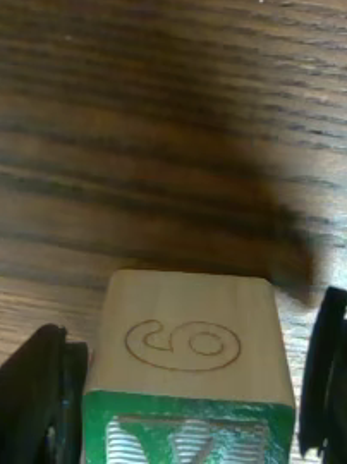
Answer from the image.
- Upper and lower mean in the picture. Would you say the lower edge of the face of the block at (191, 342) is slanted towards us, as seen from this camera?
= Yes.
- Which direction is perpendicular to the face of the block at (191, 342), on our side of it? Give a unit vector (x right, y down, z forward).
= [0.07, -0.84, -0.55]
